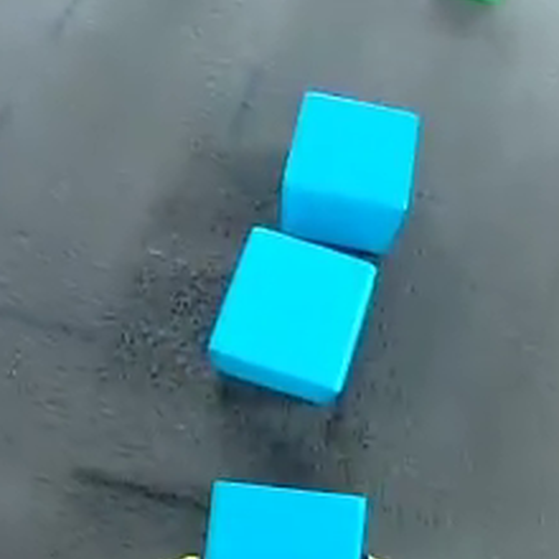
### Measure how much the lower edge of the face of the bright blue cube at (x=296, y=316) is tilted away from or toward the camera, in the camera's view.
Toward by 15 deg.

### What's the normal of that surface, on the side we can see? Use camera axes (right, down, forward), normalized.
[0.03, -0.33, -0.94]

